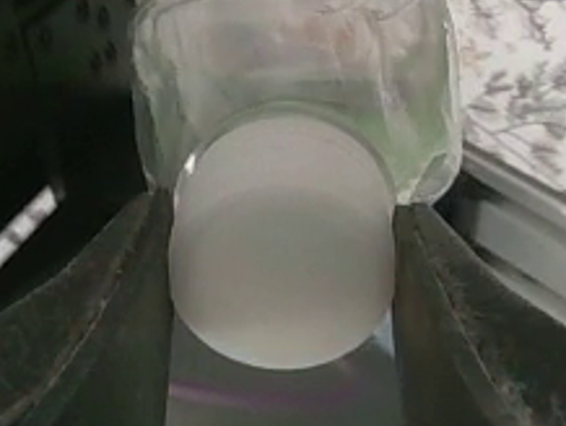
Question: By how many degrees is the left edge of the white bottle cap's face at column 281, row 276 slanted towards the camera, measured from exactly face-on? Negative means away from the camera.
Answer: -4

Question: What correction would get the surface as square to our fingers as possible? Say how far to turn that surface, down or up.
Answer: Turn it 29 deg down.

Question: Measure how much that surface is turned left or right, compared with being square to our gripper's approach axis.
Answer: 2 deg left.

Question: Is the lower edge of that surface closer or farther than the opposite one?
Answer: Farther.

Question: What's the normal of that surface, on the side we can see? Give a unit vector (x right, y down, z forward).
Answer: [-0.05, 0.46, -0.88]

